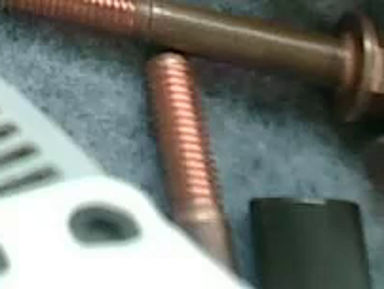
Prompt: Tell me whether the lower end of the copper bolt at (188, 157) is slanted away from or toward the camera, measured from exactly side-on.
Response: toward the camera

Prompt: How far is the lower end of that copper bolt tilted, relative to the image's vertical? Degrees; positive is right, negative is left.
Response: 13

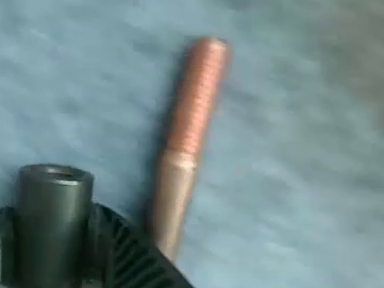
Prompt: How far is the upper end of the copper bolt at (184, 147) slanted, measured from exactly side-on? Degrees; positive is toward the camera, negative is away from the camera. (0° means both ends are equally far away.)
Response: 9

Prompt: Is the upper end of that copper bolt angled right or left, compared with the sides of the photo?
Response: right

